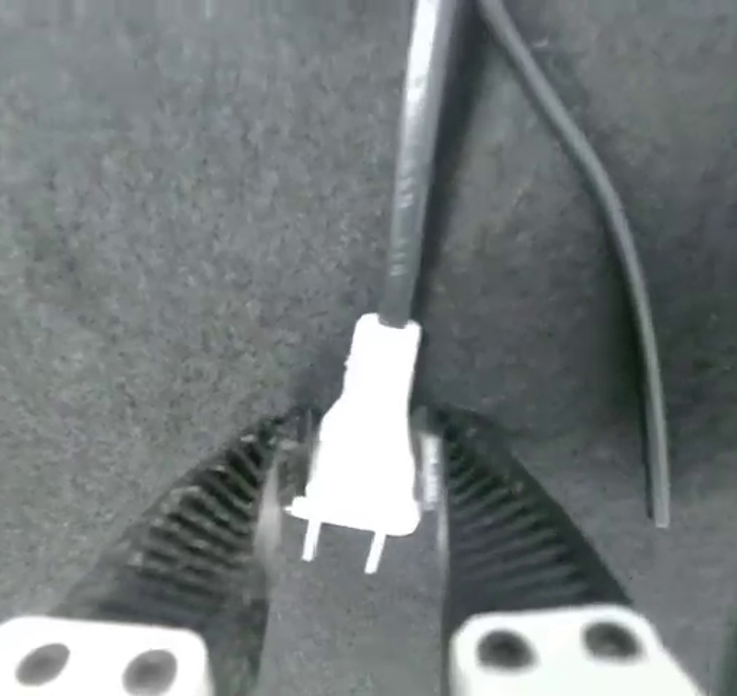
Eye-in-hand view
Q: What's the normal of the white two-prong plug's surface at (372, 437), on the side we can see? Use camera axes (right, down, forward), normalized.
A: (-0.13, 0.36, -0.92)
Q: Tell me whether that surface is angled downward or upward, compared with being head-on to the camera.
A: down
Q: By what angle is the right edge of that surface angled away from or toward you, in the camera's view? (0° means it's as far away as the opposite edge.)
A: 8° toward
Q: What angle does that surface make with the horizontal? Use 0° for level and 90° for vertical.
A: 10°
